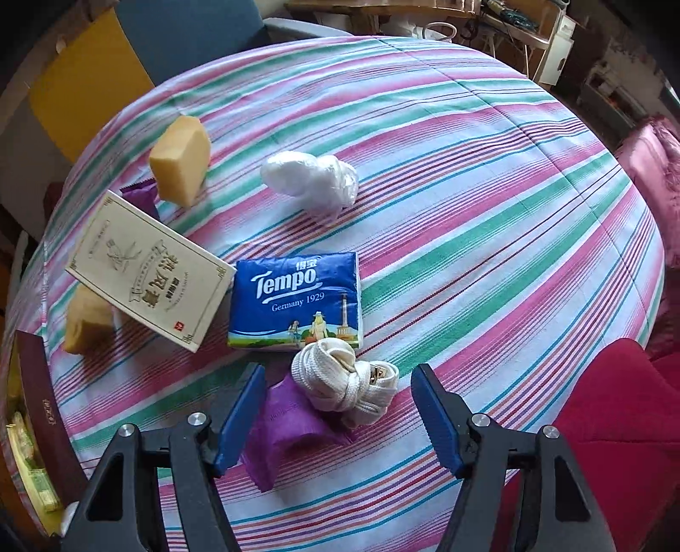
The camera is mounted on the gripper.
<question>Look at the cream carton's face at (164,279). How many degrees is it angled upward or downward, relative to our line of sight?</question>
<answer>5° up.</answer>
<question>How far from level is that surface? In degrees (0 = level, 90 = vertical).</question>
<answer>38°.</answer>
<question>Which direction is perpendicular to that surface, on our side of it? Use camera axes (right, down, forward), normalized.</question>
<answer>(0.48, -0.09, -0.87)</answer>
